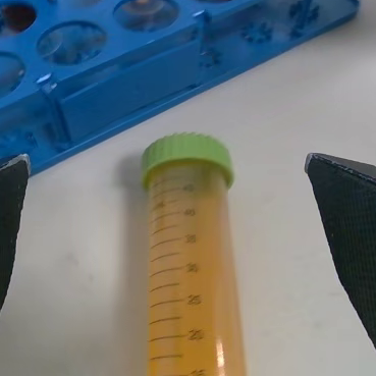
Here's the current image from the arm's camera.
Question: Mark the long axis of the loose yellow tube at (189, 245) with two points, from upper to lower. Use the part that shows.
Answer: (183, 132) and (195, 375)

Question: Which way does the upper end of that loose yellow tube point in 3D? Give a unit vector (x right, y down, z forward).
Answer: (-0.04, -0.87, 0.50)

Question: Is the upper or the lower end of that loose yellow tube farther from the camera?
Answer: the upper end

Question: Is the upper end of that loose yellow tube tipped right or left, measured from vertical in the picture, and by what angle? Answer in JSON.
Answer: {"direction": "left", "degrees": 3}

